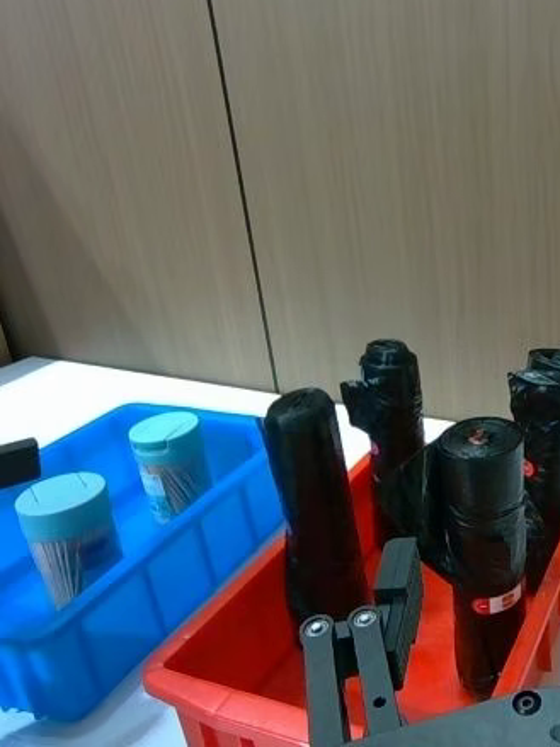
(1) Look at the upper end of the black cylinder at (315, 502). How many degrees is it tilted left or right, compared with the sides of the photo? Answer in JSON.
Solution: {"direction": "left", "degrees": 8}
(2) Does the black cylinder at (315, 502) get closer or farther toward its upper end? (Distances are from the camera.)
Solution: closer
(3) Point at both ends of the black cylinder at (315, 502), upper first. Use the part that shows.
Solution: (299, 390) and (332, 620)
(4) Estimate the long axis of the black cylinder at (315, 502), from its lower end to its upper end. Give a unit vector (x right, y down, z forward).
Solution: x=-0.14, y=-0.93, z=-0.34
